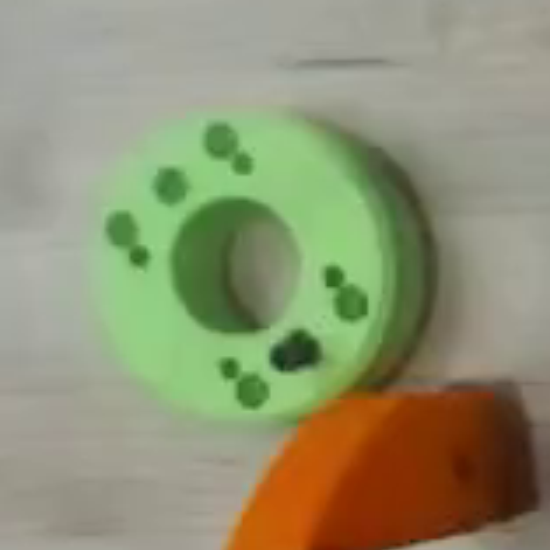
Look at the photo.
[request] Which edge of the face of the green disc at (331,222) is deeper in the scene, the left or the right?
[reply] left
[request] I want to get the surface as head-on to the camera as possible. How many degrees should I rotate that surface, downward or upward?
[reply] turn it down by 6°
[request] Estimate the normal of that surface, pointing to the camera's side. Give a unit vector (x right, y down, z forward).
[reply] [-0.59, -0.05, -0.81]
